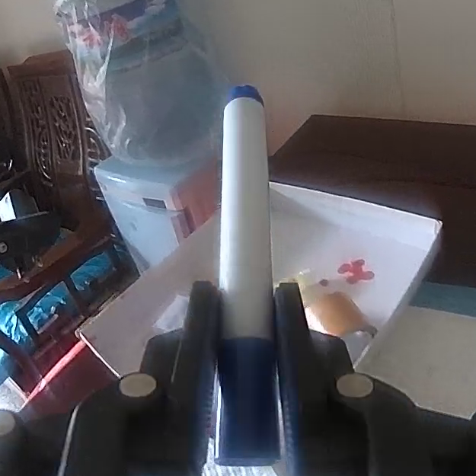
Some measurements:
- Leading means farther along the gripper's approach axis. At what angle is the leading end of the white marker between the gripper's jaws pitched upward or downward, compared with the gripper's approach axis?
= up by 32°
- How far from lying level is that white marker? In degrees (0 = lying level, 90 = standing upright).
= 18°
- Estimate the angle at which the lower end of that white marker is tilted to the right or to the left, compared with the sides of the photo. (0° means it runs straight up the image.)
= right by 1°
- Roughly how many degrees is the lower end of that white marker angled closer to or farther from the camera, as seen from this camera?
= closer by 36°
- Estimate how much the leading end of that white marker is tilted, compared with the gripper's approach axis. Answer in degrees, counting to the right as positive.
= -1
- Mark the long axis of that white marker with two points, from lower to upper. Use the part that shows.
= (249,464) and (244,86)
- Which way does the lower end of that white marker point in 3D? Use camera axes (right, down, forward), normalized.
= [0.00, 0.82, -0.57]
